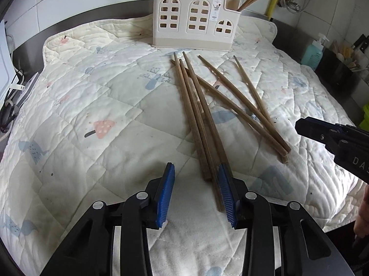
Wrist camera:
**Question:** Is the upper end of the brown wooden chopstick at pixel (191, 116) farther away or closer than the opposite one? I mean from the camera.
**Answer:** Farther away

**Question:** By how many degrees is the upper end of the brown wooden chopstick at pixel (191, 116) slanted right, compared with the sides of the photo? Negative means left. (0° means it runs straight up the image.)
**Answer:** -15

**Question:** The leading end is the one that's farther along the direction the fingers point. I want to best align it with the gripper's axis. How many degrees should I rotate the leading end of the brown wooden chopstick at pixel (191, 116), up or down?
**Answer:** Turn it 39° down

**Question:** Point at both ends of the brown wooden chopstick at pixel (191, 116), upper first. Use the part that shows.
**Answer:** (174, 53) and (208, 180)

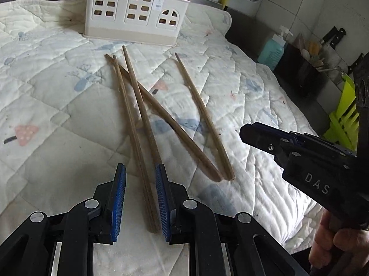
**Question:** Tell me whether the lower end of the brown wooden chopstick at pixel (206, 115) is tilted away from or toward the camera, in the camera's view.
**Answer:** Toward the camera

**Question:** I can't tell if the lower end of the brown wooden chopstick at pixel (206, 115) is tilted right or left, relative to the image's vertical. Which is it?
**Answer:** Right

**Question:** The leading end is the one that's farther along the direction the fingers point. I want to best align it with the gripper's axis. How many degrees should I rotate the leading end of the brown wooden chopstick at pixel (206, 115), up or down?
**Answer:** Turn it 34° down

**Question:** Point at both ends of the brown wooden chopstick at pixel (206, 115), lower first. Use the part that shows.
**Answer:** (232, 179) and (173, 54)

